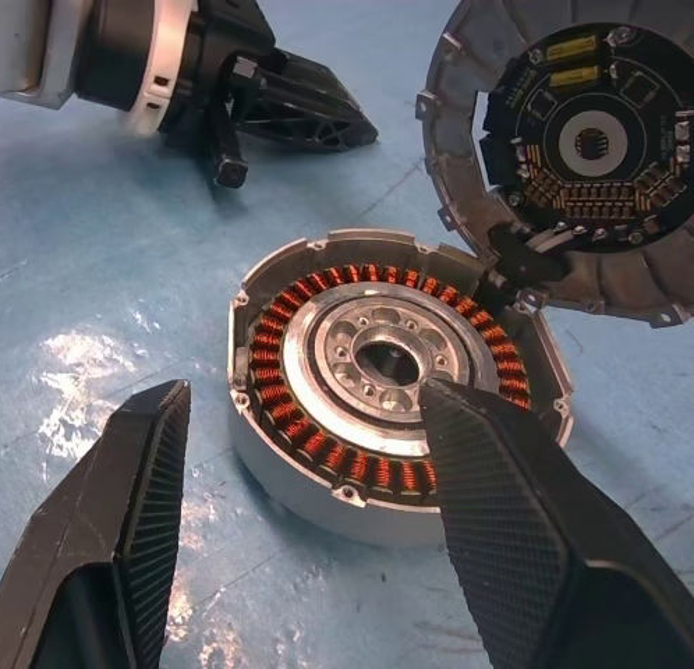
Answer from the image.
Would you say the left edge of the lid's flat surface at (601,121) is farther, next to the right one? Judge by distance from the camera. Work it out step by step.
Normal (right, down, forward): x=-0.68, y=0.54, z=-0.50
Result: yes
